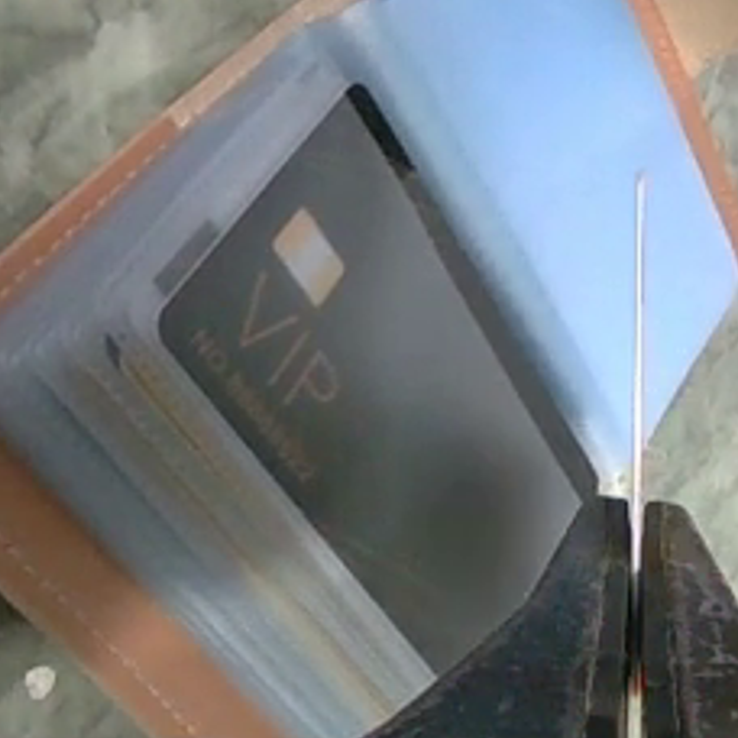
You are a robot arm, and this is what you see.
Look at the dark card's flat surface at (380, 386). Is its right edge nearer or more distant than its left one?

more distant

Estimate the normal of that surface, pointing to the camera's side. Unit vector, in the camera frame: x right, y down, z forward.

[0.75, -0.08, -0.66]

